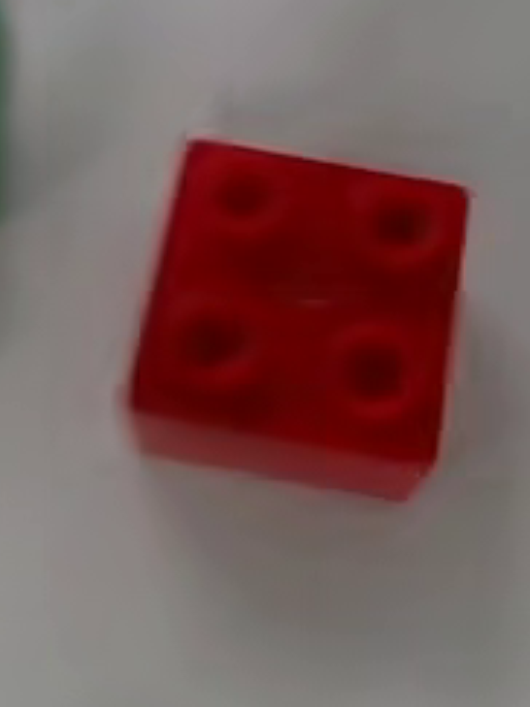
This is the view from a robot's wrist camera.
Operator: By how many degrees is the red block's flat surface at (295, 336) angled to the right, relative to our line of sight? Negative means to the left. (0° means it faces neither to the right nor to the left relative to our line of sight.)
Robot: 3
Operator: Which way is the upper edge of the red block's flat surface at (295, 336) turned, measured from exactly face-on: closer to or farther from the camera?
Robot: farther from the camera
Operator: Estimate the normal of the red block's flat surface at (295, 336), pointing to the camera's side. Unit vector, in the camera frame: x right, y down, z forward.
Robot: x=0.03, y=-0.29, z=-0.96
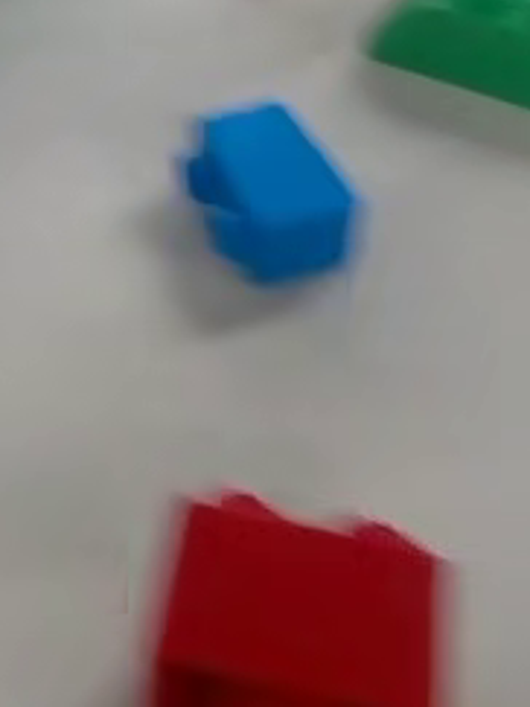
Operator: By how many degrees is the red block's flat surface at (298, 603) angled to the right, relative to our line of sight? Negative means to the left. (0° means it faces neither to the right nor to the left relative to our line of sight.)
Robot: 4
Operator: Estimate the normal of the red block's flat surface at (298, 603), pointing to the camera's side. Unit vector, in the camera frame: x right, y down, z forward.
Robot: x=0.04, y=-0.61, z=-0.79
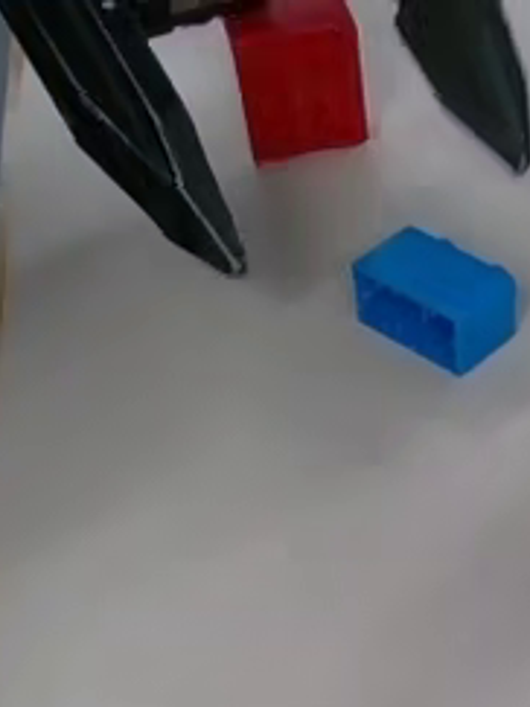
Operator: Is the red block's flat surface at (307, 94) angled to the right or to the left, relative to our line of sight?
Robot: to the right
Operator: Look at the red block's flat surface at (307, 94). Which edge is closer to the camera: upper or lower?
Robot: the upper edge
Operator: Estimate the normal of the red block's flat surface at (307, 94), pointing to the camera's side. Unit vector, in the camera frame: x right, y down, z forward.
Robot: x=0.17, y=0.58, z=-0.80
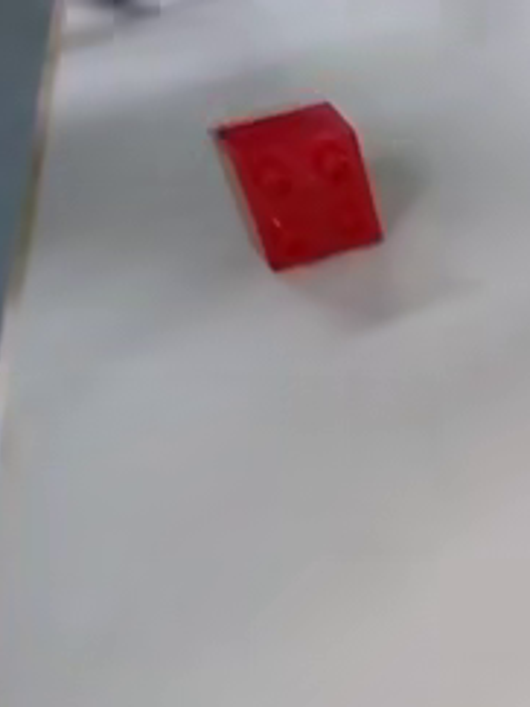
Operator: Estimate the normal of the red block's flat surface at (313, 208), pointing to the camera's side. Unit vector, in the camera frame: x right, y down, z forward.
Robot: x=0.18, y=0.47, z=-0.86
